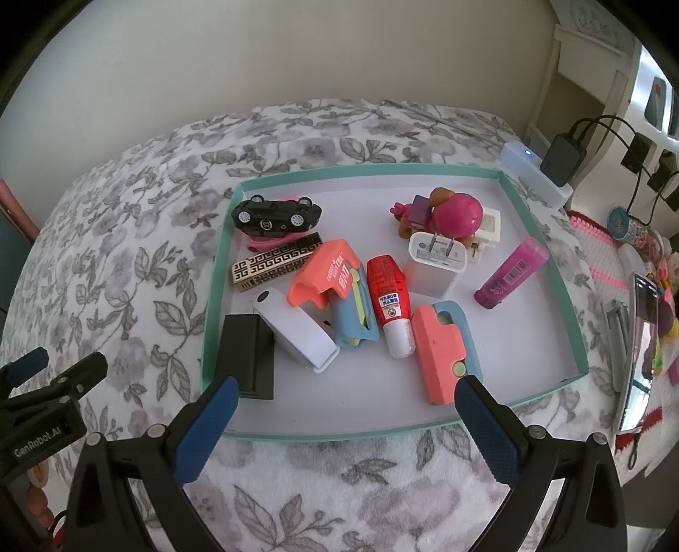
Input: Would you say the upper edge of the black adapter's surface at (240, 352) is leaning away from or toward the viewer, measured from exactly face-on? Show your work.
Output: Normal (right, down, forward): (-0.07, -0.59, -0.80)
Result: away
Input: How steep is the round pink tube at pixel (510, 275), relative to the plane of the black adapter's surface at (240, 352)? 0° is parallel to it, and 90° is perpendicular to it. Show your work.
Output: Ends: left (478, 305); right (541, 243)
Axis, right to left (right, down, forward): (0.02, 0.48, 0.88)
Other normal: (-0.07, -0.59, -0.80)
Result: 82 deg
